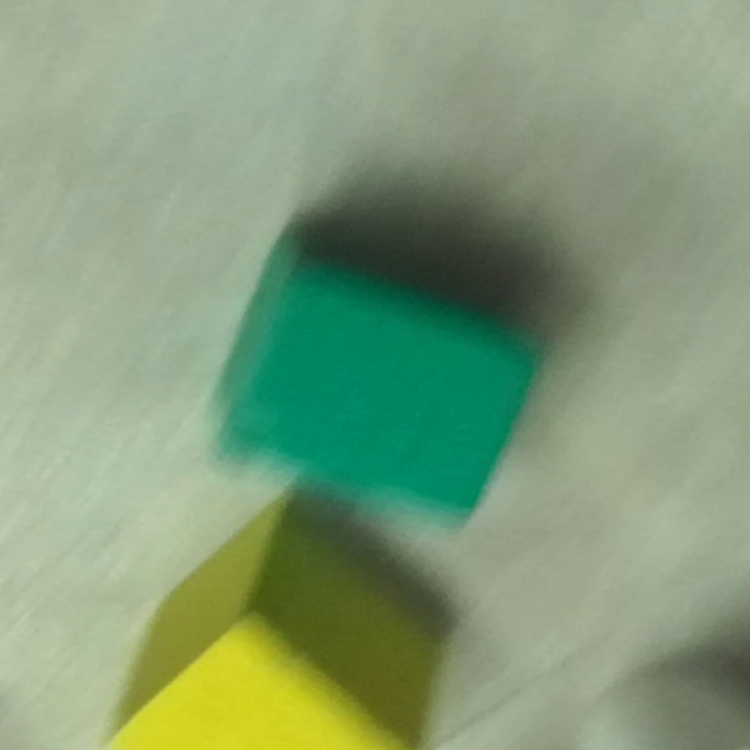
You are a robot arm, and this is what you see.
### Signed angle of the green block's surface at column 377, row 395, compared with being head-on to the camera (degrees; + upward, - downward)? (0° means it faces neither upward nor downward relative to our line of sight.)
-16

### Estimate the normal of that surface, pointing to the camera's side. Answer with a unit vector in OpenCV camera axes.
[0.08, 0.26, -0.96]

